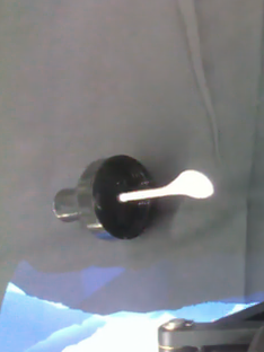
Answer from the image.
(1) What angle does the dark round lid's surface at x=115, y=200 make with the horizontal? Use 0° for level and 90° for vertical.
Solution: 69 deg
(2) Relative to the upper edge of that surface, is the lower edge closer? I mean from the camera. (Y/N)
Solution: Y
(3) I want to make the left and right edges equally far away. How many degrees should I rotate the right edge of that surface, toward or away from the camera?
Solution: turn it toward the camera by 46 deg
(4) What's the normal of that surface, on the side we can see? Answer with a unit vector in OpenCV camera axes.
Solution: x=0.73, y=-0.13, z=-0.67
